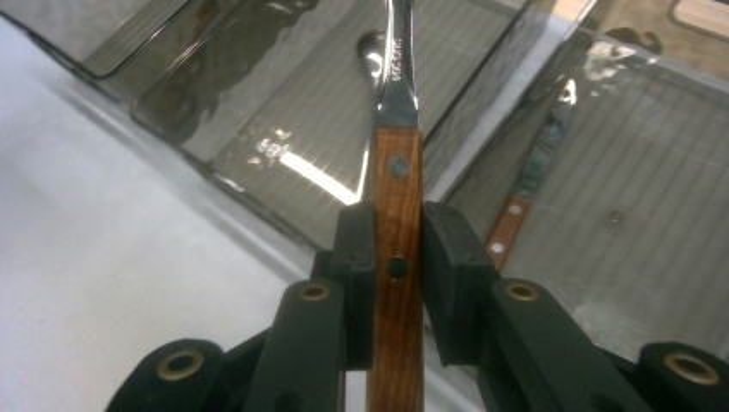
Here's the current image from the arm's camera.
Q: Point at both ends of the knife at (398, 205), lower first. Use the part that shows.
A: (398, 410) and (397, 0)
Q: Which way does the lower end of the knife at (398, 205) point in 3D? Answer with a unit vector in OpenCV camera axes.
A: x=0.00, y=1.00, z=-0.07
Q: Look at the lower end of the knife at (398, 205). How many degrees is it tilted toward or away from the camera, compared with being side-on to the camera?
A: toward the camera by 5°
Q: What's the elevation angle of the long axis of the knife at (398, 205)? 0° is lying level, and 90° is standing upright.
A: 18°
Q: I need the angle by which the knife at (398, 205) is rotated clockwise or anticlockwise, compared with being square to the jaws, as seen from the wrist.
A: 0°
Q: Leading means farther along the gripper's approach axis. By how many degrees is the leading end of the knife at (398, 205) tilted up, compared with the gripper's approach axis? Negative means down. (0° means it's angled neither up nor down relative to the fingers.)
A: 68
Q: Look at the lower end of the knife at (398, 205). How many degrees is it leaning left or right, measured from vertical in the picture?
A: 0°
